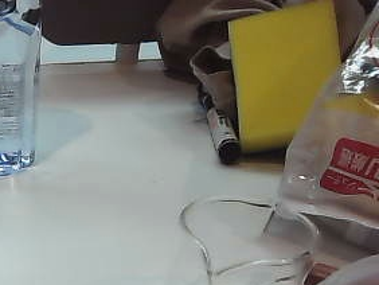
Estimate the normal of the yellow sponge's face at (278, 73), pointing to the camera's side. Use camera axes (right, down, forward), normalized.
x=-0.16, y=-0.41, z=-0.90
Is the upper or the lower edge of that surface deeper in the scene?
upper
